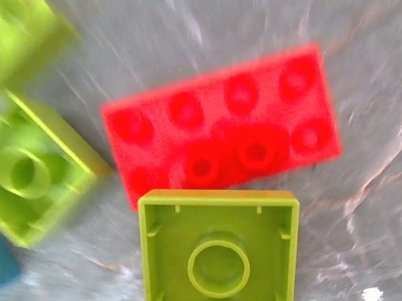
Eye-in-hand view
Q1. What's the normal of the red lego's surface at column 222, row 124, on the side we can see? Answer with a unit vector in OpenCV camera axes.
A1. [-0.11, -0.03, -0.99]

